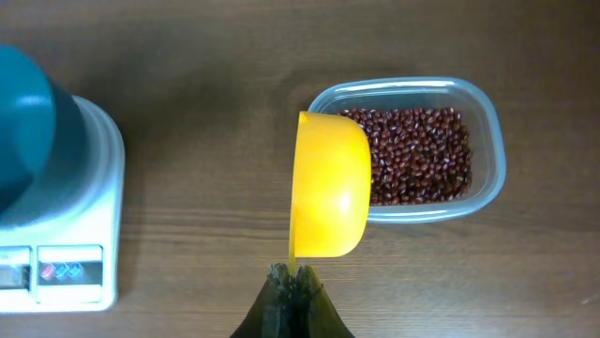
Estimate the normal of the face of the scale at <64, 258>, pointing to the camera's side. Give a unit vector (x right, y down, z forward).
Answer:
x=-0.04, y=-0.12, z=-0.99
